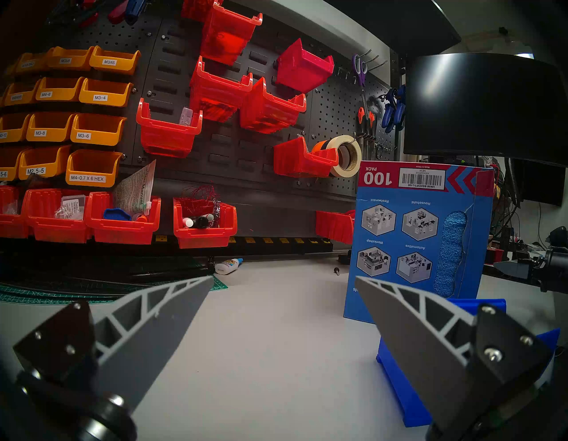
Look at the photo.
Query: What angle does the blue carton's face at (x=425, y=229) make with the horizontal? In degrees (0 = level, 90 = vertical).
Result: 87 degrees
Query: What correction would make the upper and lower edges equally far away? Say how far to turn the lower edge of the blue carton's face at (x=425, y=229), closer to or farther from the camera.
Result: turn it closer to the camera by 6 degrees
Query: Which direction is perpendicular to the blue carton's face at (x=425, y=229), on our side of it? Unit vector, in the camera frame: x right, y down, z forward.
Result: [-0.40, 0.07, -0.92]
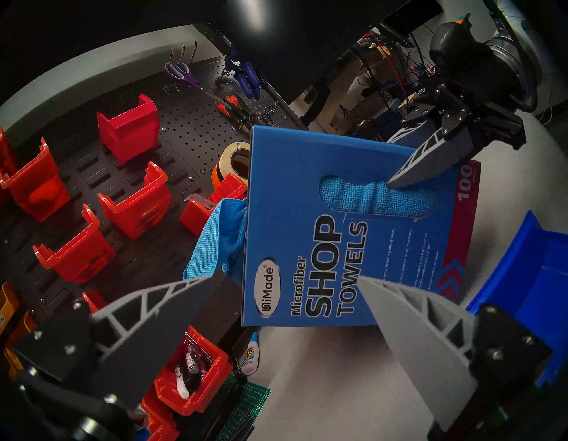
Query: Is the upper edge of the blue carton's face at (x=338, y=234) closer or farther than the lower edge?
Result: closer
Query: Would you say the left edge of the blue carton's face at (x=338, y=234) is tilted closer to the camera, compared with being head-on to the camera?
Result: yes
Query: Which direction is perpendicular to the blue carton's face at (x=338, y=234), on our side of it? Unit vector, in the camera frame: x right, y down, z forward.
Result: [0.12, 0.18, -0.98]
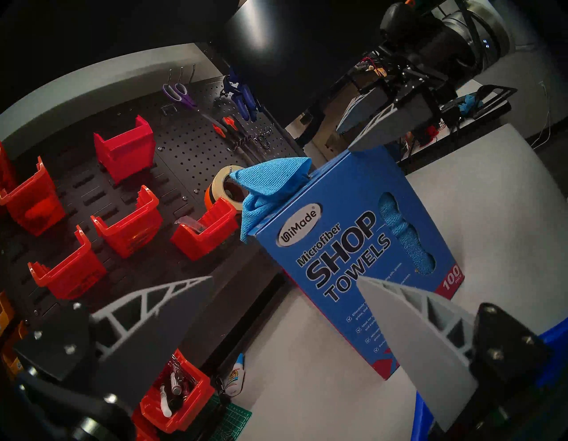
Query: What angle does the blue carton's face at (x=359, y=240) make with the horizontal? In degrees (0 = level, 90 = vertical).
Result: 89 degrees
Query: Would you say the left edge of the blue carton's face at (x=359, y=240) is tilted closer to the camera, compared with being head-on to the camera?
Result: yes
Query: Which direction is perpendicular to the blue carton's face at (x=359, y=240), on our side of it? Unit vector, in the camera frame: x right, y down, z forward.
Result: [0.21, -0.01, -0.98]
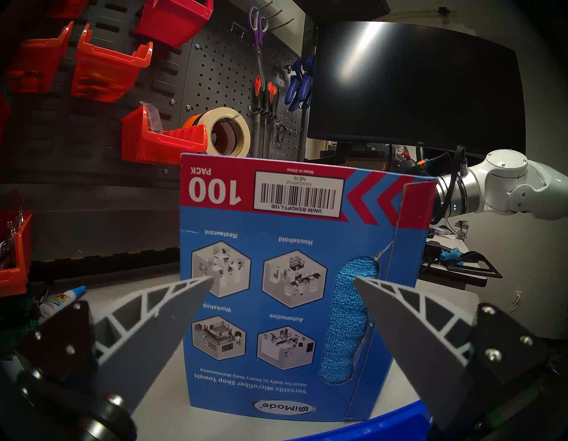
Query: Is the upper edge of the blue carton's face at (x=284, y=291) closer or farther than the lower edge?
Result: closer
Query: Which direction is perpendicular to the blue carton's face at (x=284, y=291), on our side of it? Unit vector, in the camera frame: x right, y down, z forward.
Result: [-0.04, 0.17, -0.99]
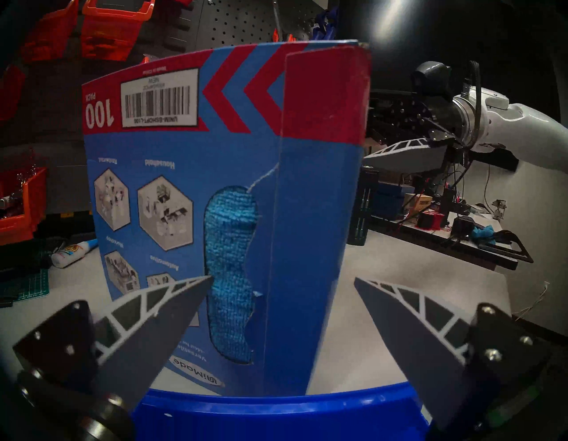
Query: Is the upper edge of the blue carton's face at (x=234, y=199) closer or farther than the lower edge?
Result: closer
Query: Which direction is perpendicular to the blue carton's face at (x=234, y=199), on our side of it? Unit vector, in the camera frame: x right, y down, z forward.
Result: [-0.33, 0.27, -0.90]
